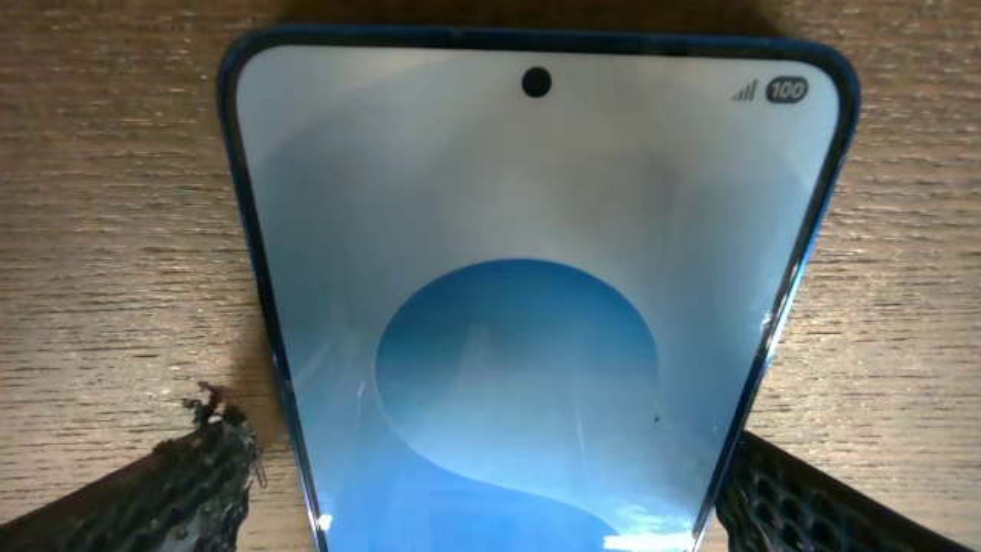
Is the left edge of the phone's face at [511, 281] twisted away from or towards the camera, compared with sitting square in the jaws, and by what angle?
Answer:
0°.
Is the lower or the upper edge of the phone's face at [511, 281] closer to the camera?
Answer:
Upper.
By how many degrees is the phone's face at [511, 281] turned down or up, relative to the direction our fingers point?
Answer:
Down by 3°.
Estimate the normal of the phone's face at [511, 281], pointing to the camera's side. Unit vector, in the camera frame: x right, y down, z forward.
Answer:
x=-0.01, y=0.48, z=-0.88
